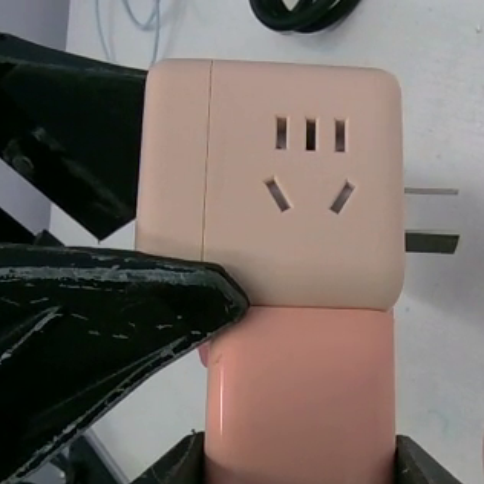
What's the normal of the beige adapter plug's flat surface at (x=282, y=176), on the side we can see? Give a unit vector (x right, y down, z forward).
[-0.03, -0.35, -0.94]
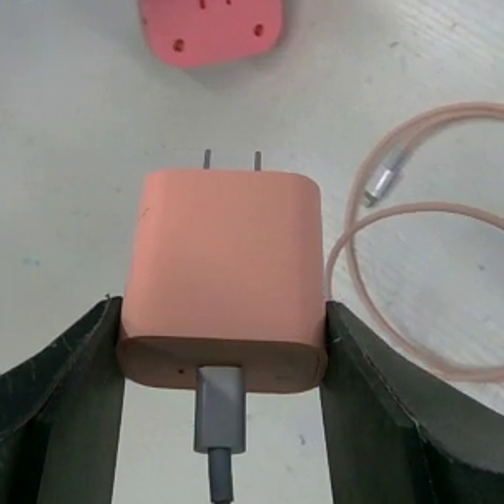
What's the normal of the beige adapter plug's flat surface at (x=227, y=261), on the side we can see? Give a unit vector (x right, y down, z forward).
[0.03, -0.56, -0.83]
